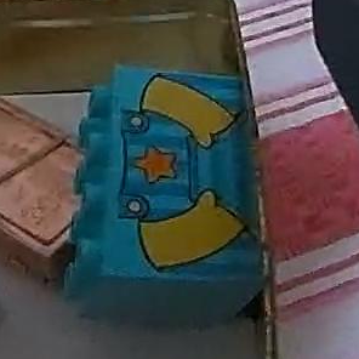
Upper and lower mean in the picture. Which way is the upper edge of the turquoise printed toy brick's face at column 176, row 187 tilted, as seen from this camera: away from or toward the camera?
away
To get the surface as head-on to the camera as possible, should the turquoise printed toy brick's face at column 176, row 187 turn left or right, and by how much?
turn it left by 14°
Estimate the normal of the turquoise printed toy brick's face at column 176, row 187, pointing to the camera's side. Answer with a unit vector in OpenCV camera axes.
[0.21, -0.50, -0.84]
